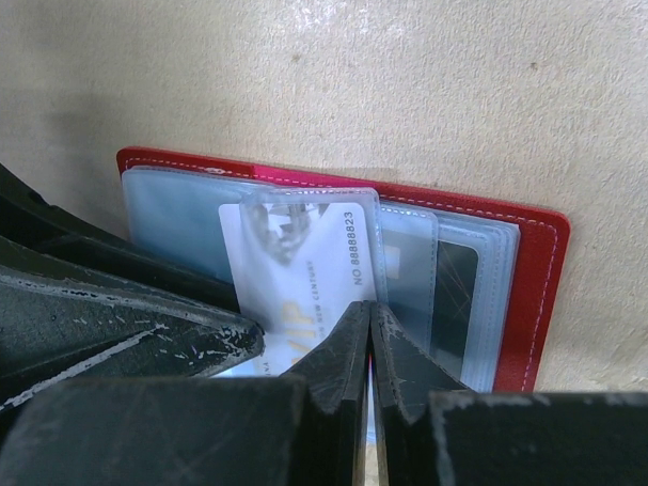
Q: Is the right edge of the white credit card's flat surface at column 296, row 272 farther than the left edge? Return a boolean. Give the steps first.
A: Normal (right, down, forward): (-0.39, 0.37, -0.84)
Result: False
